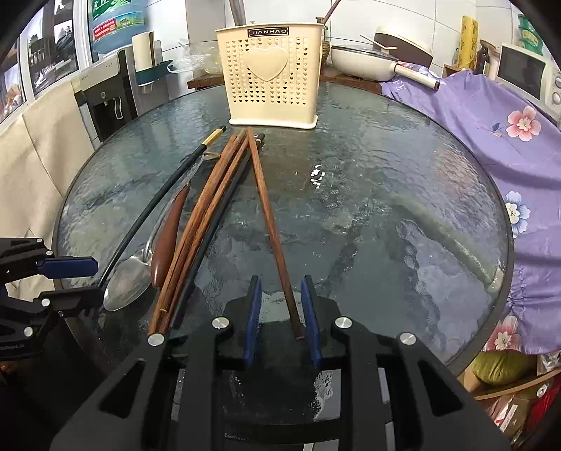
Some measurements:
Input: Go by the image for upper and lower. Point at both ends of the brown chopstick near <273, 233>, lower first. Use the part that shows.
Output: <299, 338> and <247, 127>
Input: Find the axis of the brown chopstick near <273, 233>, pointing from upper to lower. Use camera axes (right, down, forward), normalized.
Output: [0.22, 0.79, -0.57]
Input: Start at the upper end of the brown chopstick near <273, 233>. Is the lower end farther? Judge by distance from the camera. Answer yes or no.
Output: no
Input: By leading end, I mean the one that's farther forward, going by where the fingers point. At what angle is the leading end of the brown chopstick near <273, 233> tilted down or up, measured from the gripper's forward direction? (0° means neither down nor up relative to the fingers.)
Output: 39 degrees up
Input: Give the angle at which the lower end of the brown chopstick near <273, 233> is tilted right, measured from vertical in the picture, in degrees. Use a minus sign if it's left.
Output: 14
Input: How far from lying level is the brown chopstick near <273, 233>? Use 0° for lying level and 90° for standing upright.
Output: 5 degrees
